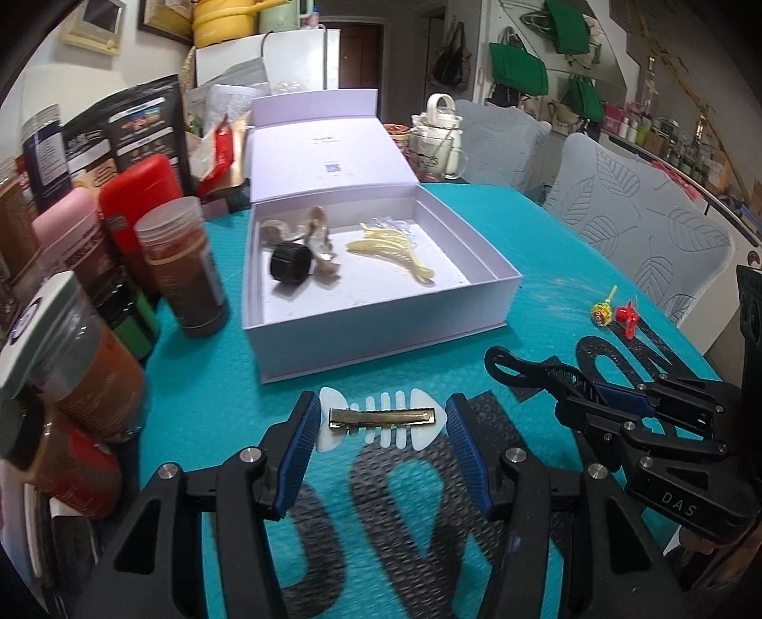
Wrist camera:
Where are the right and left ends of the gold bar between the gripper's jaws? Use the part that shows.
(434, 416) and (328, 419)
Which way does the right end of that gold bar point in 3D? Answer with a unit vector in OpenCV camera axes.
(0.99, 0.01, 0.10)
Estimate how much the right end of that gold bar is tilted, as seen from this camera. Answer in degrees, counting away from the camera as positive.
6
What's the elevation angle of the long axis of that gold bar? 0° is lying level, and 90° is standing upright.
2°
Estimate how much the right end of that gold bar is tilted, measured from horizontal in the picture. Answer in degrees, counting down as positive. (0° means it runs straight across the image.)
-2
